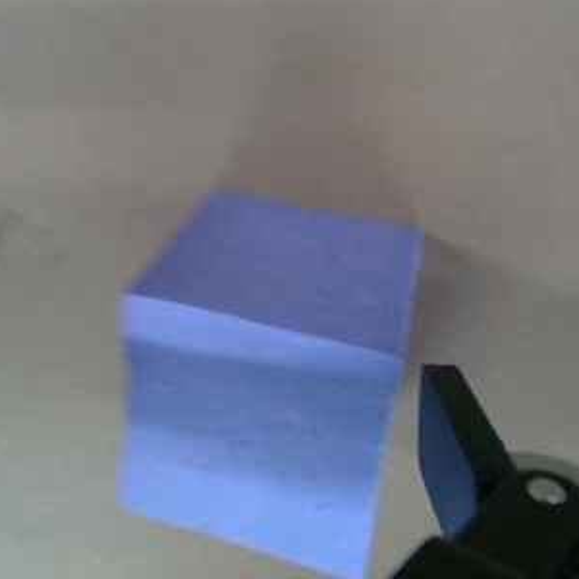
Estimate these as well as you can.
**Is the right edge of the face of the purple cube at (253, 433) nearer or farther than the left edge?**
Nearer.

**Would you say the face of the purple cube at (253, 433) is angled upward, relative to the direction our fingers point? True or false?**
False.

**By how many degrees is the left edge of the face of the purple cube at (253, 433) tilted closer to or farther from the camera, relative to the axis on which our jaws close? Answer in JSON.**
{"direction": "farther", "degrees": 16}

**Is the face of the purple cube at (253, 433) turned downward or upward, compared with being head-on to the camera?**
Down.

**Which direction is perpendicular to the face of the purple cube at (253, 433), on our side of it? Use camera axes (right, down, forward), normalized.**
(-0.22, 0.44, -0.87)

